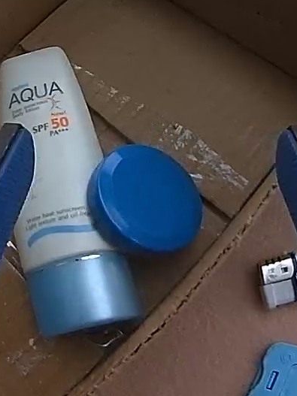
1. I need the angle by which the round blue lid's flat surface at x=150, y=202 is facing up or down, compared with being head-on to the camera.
Up by 26 deg.
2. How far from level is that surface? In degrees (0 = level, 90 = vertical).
34 deg.
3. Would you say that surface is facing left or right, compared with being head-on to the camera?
Right.
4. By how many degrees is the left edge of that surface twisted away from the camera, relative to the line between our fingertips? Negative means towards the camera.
-27
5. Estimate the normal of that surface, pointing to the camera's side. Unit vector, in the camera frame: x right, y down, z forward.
[0.45, -0.40, -0.80]
